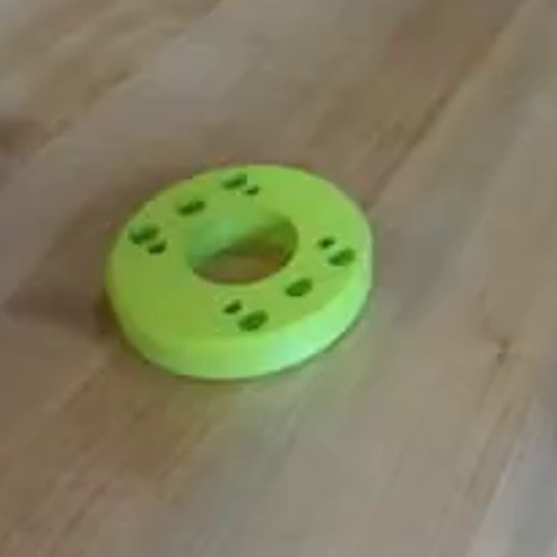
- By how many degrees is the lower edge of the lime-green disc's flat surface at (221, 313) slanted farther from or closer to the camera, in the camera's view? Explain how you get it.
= Normal (right, down, forward): x=-0.11, y=-0.67, z=-0.73
Result: 41° closer
